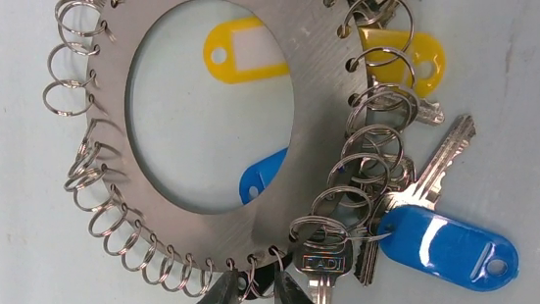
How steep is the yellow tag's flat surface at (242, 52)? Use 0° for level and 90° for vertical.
3 degrees
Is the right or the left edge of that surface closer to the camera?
right
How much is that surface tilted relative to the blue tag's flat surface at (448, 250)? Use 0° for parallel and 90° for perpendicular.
6 degrees
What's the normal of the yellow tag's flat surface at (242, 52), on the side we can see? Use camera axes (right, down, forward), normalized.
(-0.36, 0.08, -0.93)
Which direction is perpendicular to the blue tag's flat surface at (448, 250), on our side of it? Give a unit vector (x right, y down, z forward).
(-0.29, 0.01, -0.96)
